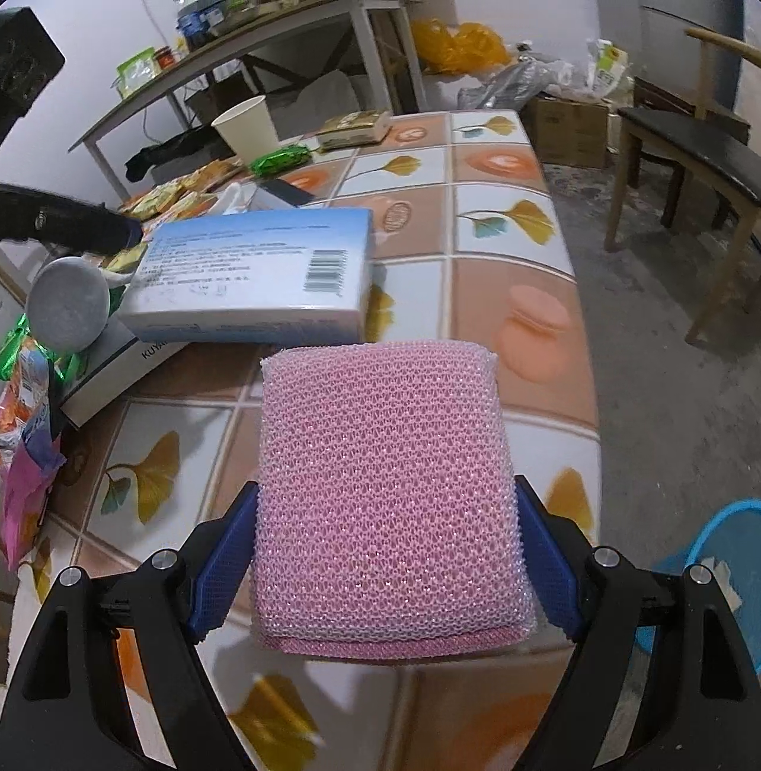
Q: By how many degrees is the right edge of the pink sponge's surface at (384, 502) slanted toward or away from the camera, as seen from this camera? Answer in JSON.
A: {"direction": "toward", "degrees": 4}
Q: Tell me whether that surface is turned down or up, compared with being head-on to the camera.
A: up
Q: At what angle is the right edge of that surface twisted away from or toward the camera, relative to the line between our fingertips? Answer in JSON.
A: {"direction": "toward", "degrees": 5}
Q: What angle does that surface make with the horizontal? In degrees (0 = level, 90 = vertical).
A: 9°
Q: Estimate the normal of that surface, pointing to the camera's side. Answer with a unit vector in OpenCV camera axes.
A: [-0.08, -0.49, -0.87]
